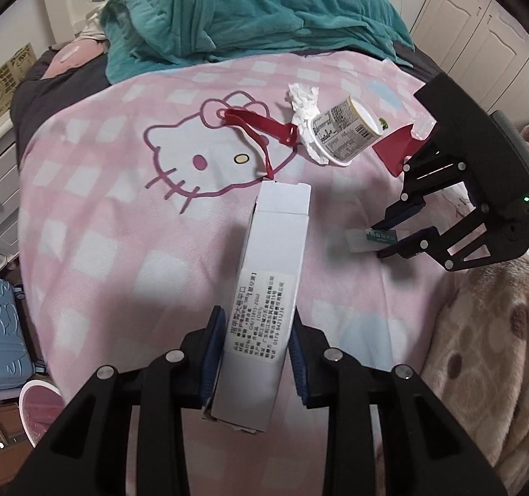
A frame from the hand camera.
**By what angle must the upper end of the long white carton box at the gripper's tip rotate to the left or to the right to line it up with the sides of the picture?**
turn it left by 10 degrees

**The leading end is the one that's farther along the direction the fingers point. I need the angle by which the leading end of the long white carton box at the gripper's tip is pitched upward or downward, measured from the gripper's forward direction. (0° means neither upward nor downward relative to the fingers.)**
up by 56 degrees

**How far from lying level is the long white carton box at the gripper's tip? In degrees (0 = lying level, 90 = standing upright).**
0 degrees

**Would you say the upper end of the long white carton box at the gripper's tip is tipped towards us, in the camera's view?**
no

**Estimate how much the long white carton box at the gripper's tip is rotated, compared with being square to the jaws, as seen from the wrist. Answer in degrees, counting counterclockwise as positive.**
-13

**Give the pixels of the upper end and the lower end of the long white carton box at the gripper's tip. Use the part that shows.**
(284, 180) and (239, 428)

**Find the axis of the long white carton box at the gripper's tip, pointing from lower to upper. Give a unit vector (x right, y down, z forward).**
[0.17, -0.92, 0.36]

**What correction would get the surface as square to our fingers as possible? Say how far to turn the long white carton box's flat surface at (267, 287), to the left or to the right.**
turn it right by 8 degrees

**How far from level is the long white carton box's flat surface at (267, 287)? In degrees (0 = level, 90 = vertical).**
12 degrees

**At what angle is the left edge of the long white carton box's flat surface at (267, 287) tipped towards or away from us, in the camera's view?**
away by 3 degrees

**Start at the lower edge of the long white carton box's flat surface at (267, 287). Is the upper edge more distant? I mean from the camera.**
yes

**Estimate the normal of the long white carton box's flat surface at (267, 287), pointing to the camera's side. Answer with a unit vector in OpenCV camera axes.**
[-0.07, -0.37, -0.93]

